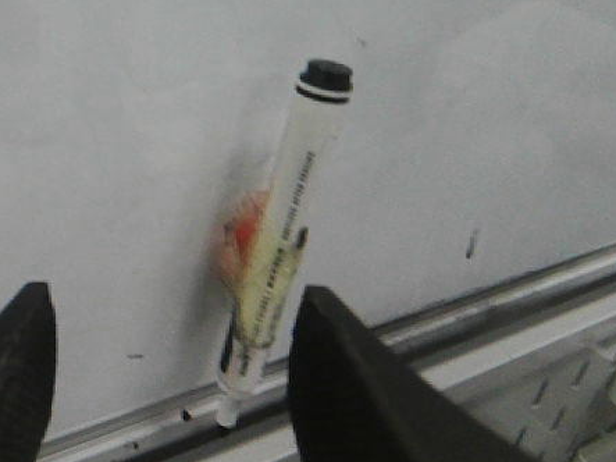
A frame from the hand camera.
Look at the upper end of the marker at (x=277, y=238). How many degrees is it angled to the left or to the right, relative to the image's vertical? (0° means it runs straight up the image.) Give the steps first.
Ends: upper (x=329, y=60); lower (x=223, y=427)
Result: Right by 16 degrees
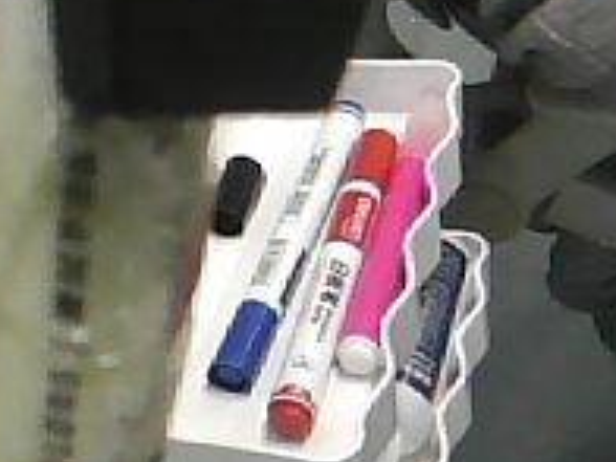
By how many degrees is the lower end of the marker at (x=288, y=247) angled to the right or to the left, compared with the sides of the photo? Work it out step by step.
Ends: lower (x=224, y=390); upper (x=354, y=101)
Result: Left by 24 degrees
